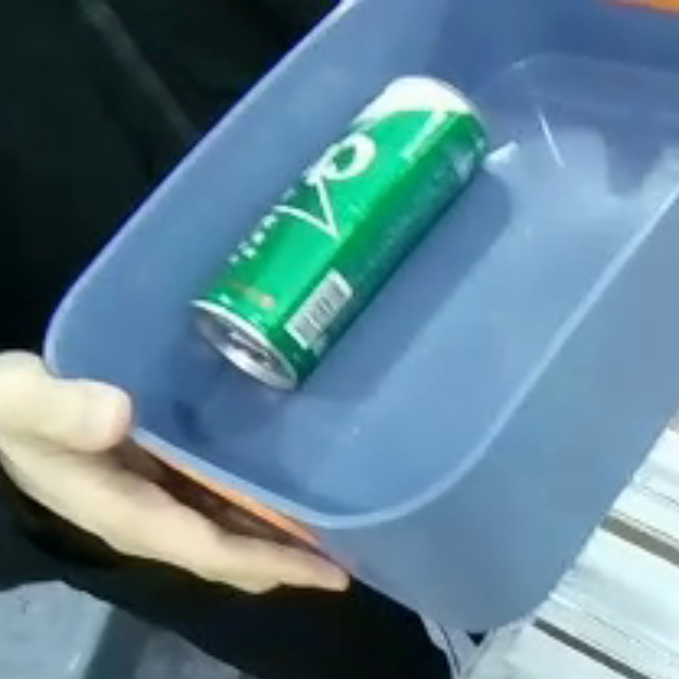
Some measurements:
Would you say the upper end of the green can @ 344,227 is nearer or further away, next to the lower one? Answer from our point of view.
Further away.
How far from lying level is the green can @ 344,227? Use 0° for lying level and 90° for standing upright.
0°.
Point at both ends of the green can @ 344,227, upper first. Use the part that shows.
467,99 and 228,360
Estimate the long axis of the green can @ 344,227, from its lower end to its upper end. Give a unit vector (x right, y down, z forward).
[0.62, -0.74, 0.27]
